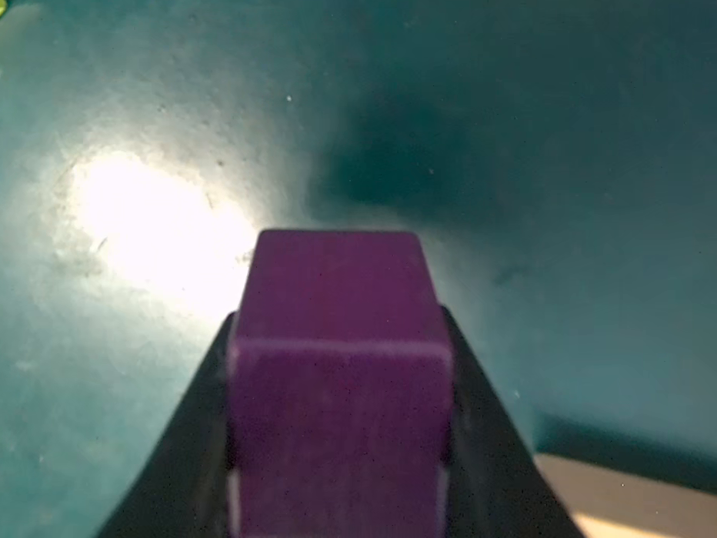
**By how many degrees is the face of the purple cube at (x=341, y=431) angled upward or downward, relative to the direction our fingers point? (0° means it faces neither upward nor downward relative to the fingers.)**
upward by 20 degrees

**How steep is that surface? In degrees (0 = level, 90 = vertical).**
4 degrees

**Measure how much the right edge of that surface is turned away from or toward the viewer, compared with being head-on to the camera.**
away from the viewer by 3 degrees

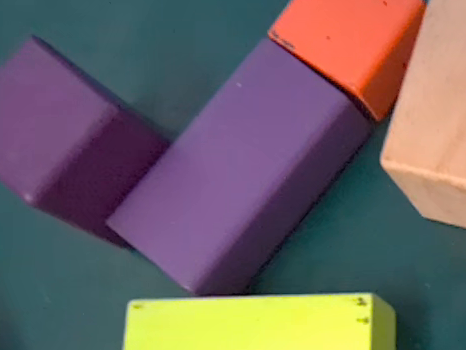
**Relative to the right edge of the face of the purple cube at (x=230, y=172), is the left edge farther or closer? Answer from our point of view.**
farther

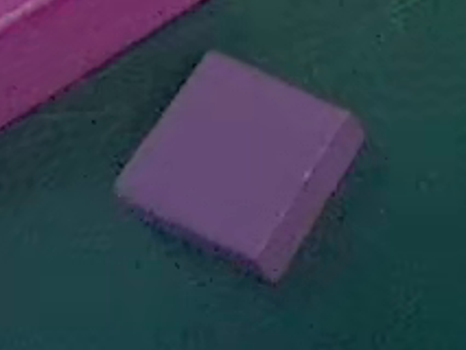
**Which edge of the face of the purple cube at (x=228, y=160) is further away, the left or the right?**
the left edge

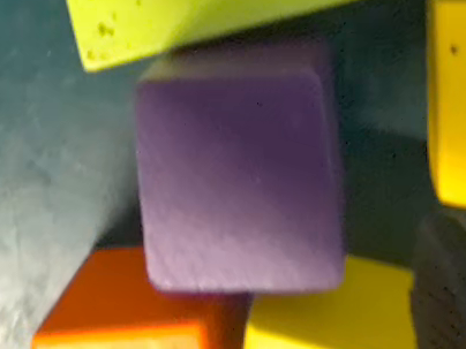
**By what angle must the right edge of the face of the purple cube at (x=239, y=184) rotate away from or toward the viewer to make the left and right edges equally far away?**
turn it away from the viewer by 10 degrees

